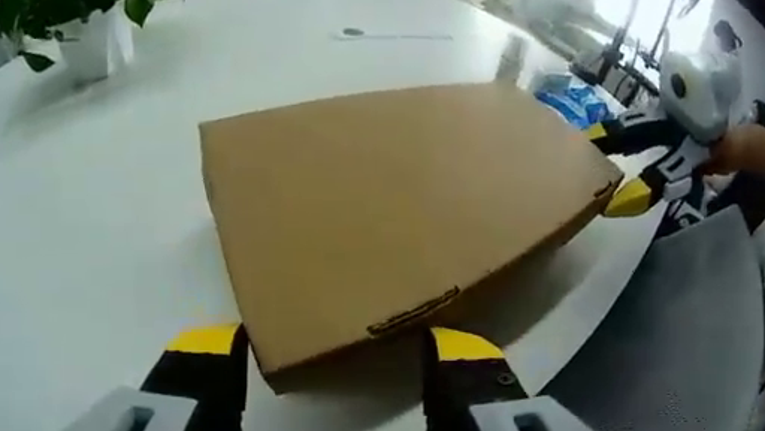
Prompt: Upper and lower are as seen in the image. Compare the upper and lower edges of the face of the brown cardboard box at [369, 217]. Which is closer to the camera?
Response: the lower edge

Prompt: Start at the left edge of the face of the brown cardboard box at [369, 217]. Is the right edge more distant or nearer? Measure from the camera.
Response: more distant

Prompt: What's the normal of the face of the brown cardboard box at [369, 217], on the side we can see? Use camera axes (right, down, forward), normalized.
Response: (0.17, -0.64, -0.75)

